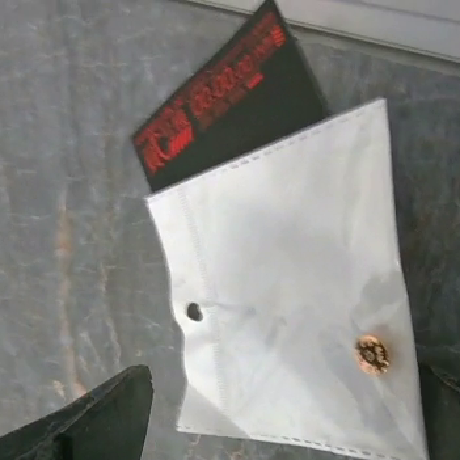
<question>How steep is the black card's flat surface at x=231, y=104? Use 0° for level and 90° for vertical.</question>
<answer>3°</answer>
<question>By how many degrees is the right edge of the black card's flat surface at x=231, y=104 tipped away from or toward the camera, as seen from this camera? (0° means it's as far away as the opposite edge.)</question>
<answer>42° toward</answer>
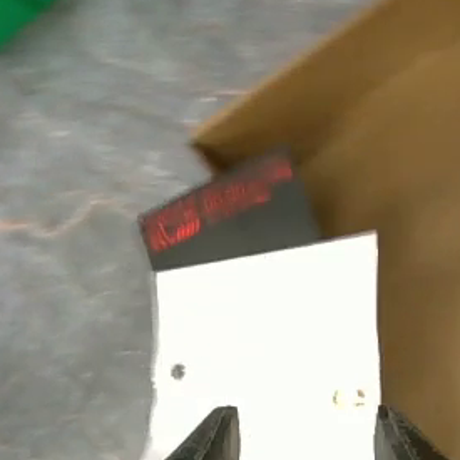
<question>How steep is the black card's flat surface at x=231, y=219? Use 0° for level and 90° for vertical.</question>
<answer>1°</answer>
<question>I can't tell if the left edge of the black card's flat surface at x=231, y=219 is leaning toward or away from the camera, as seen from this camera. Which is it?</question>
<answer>away</answer>
